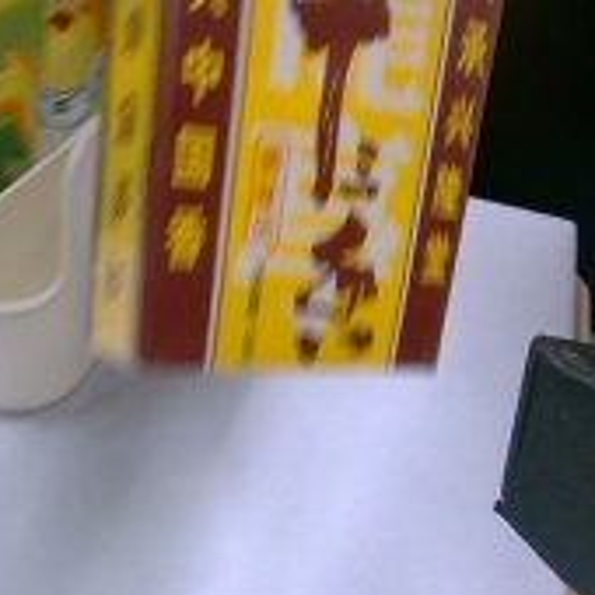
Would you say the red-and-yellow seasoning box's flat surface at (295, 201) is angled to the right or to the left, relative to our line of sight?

Right.

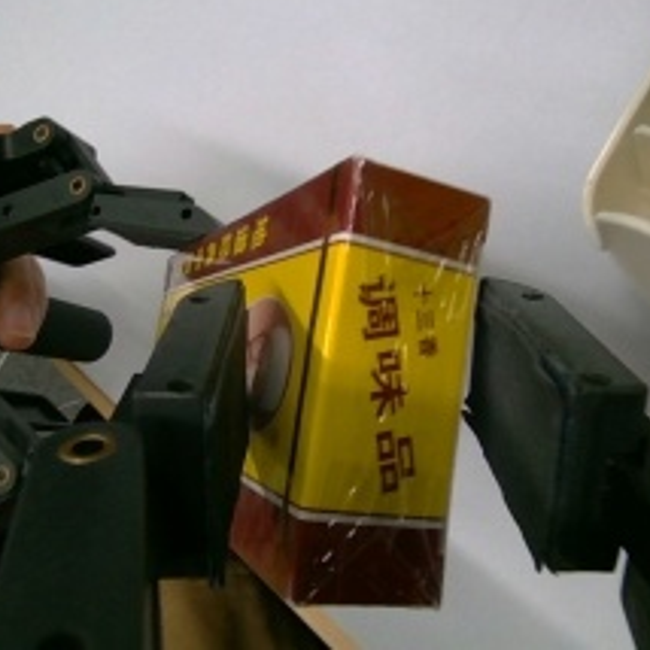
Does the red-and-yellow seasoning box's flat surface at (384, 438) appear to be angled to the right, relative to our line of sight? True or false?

True.

